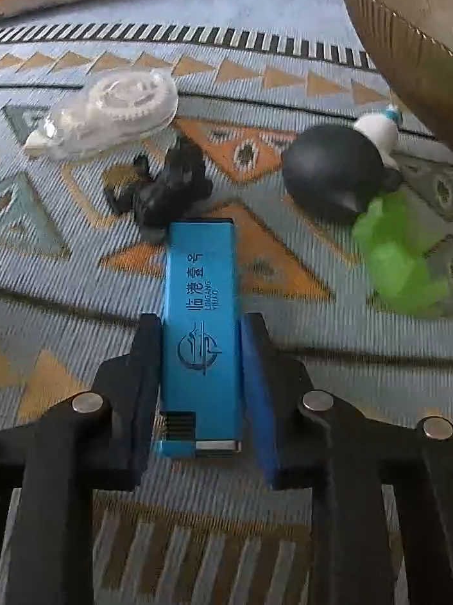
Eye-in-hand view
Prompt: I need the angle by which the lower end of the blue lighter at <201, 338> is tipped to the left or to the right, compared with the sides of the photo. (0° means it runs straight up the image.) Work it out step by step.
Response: Ends: lower <198, 457>; upper <202, 219>
Result: To the left by 1°.

